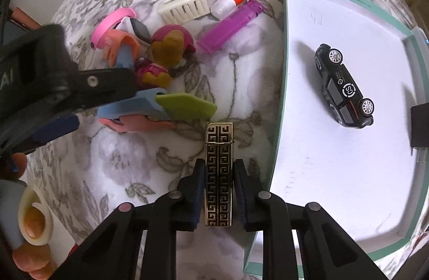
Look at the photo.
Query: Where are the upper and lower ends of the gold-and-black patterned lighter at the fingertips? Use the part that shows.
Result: (219, 122) and (219, 226)
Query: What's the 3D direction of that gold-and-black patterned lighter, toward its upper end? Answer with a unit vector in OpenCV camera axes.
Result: [0.00, -1.00, 0.04]
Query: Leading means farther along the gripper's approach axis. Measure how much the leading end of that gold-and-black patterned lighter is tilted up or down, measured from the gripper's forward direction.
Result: 66° up
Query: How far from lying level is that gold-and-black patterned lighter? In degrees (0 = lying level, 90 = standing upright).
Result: 0°
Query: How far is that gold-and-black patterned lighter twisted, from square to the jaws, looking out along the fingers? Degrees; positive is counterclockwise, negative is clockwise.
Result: 0
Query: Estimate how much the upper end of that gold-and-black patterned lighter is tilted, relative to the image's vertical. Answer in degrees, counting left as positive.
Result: 0
